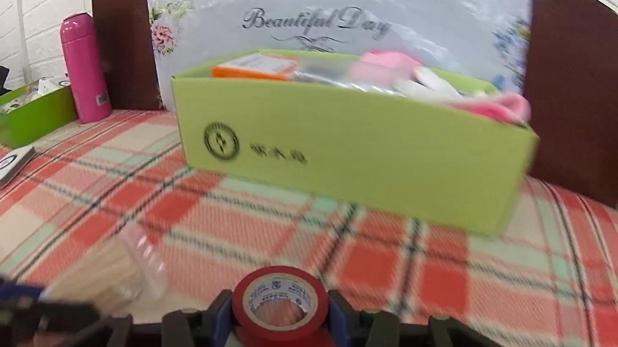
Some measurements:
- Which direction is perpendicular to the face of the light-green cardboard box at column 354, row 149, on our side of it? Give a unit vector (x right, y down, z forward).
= [-0.34, 0.49, -0.80]
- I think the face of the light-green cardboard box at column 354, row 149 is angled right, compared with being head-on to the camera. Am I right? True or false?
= False.
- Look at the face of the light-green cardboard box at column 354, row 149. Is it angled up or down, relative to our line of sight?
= Down.
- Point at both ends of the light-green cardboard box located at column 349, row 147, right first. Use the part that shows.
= column 526, row 197 and column 166, row 118
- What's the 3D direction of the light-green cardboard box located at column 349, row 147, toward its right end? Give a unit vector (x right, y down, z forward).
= [0.94, 0.21, -0.27]
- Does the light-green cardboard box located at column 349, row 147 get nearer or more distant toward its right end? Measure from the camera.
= Nearer.
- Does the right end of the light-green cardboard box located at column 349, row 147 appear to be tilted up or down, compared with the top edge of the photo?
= Down.
